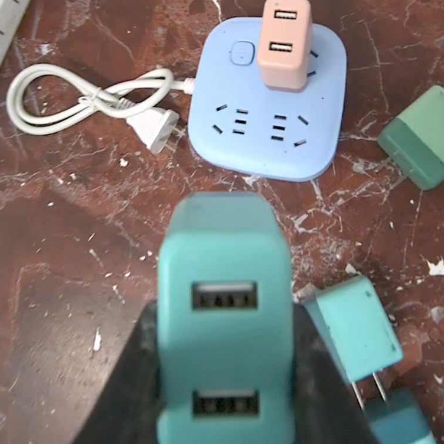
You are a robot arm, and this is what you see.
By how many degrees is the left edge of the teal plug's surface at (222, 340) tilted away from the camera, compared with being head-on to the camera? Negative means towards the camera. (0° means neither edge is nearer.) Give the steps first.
Normal (right, down, forward): (0.03, 0.21, -0.98)
Result: -2
